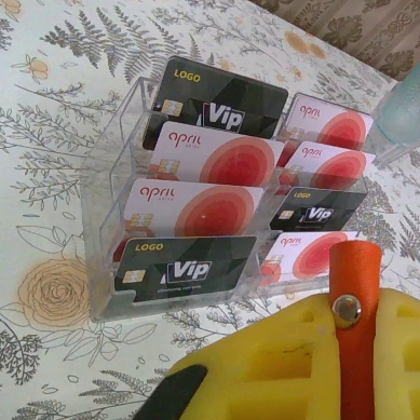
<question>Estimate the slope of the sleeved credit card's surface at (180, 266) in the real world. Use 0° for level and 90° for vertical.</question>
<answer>61 degrees</answer>
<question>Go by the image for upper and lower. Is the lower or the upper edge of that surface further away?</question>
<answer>Lower</answer>
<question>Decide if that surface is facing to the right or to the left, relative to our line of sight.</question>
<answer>Right</answer>
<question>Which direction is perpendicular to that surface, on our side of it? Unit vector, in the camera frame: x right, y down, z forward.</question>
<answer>[0.40, 0.55, -0.73]</answer>
